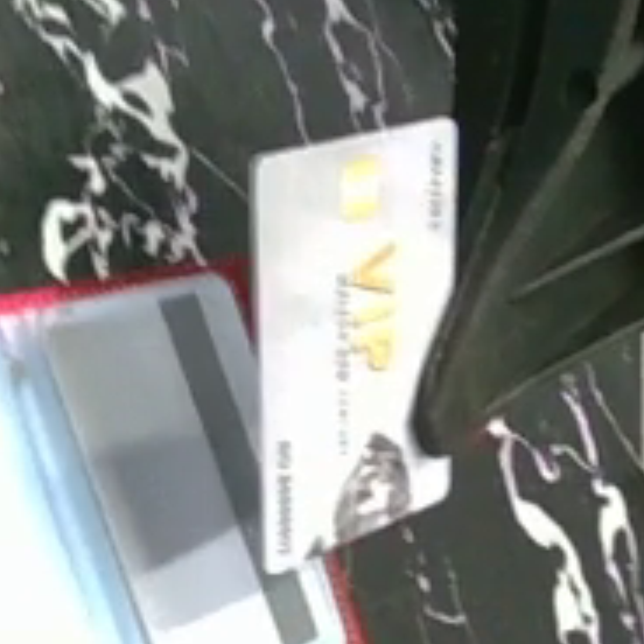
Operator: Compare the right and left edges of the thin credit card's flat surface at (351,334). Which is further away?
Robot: The right edge
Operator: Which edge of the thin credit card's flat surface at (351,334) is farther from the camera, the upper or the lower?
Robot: The lower edge
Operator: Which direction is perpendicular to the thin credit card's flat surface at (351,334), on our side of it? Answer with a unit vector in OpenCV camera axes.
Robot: (0.71, 0.22, -0.67)
